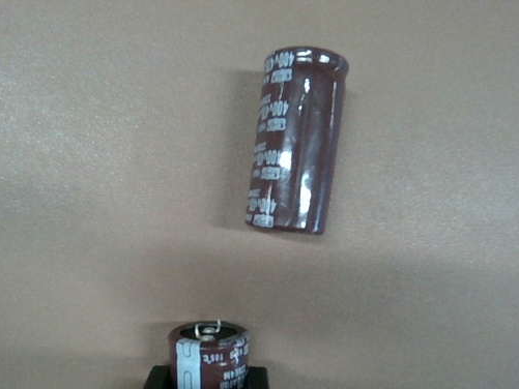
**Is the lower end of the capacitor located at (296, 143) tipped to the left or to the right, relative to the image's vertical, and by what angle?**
6° left

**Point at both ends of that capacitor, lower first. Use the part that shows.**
(287, 231) and (306, 46)

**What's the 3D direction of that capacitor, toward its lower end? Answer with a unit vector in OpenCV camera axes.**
[-0.10, 0.99, -0.05]

